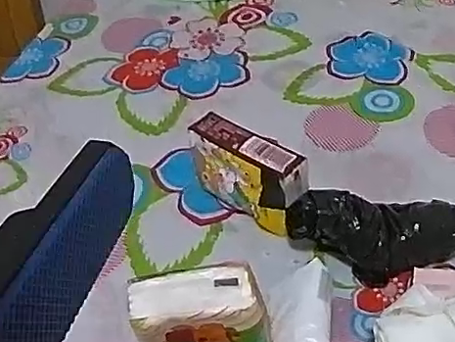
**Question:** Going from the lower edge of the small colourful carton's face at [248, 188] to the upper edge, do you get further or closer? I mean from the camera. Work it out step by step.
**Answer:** Normal (right, down, forward): x=-0.69, y=0.40, z=-0.60
Result: Closer

